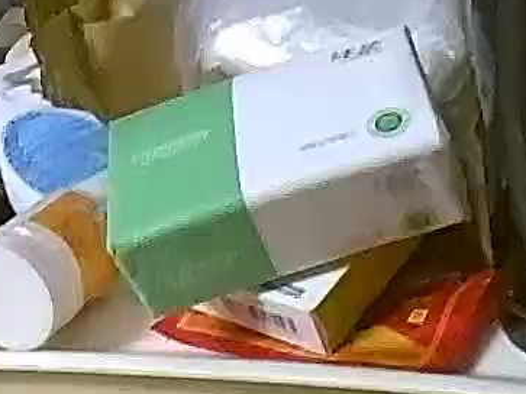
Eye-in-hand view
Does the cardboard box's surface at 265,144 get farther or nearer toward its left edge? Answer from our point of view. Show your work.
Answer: Normal (right, down, forward): [-0.33, -0.70, -0.63]
Result: farther
